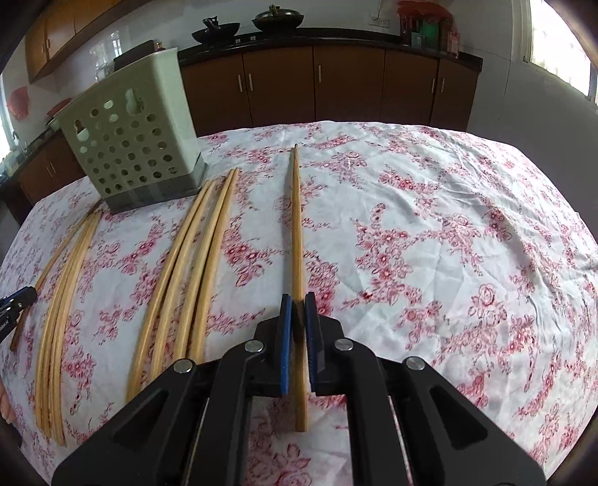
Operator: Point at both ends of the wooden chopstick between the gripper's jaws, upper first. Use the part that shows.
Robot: (295, 144) and (301, 431)
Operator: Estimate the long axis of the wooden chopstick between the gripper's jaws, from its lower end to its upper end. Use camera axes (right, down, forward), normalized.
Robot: (-0.02, -0.77, 0.64)
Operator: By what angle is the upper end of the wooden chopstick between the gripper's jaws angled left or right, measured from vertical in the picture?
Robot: left by 1 degree
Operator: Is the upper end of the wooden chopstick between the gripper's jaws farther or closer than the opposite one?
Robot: farther
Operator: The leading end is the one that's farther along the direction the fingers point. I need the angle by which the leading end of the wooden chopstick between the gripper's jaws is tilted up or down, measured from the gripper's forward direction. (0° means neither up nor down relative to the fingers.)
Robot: up by 36 degrees
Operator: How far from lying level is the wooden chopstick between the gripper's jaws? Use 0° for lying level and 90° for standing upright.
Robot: 0 degrees
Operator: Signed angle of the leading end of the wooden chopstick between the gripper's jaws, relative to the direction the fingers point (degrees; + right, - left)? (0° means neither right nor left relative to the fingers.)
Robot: -1
